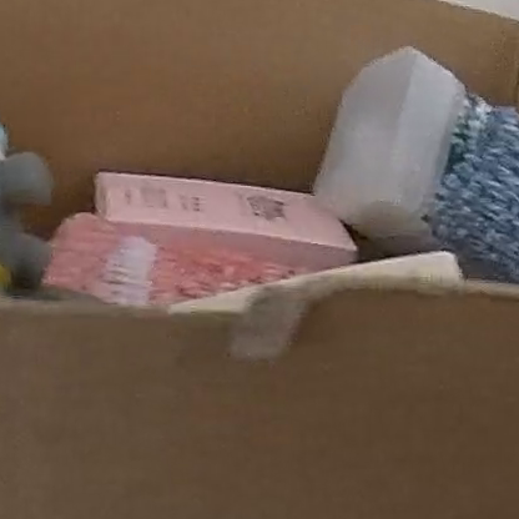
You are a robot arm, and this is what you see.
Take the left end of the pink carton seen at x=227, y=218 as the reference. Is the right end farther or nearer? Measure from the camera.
Farther.
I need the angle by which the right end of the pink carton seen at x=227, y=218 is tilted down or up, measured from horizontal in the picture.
Down by 10°.
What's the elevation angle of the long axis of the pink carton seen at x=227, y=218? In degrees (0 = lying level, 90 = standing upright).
2°.
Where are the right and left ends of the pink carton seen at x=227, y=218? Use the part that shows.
x=359, y=245 and x=94, y=197
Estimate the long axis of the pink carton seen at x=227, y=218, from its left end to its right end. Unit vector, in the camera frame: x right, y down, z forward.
(0.97, 0.17, 0.18)
